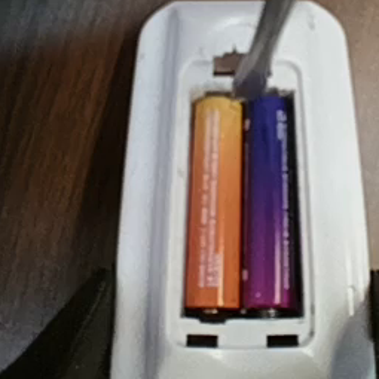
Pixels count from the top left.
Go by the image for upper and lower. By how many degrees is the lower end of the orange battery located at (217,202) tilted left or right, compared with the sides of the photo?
2° left
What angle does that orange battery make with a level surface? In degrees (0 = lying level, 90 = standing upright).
20°
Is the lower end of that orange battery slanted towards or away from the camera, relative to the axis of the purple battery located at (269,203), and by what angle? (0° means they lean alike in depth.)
0°
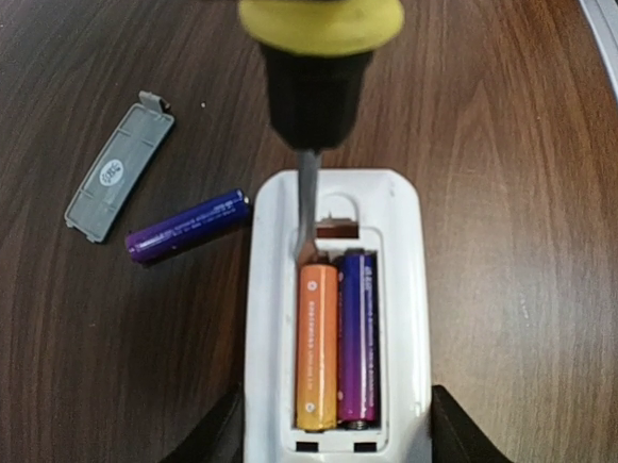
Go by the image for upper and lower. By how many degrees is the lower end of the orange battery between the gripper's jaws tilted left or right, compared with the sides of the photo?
1° left
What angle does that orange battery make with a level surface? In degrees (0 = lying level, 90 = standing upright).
6°
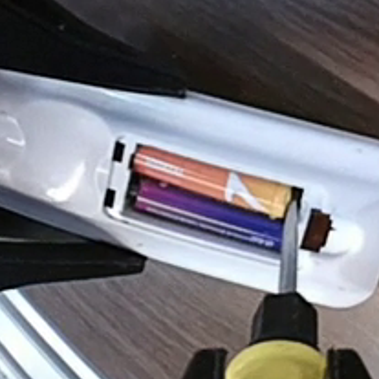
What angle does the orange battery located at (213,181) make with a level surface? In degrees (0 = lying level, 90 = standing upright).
27°
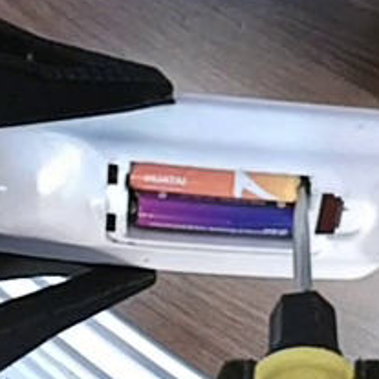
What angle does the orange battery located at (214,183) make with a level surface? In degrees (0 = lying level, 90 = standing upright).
33°
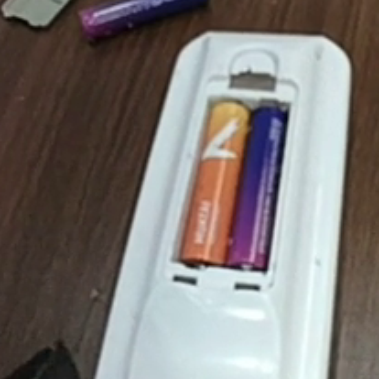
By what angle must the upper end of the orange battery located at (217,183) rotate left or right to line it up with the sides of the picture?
Turn it 12° left
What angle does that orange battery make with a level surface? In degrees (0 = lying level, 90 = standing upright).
1°
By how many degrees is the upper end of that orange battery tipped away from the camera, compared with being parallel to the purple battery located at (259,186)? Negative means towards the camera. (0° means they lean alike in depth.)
0
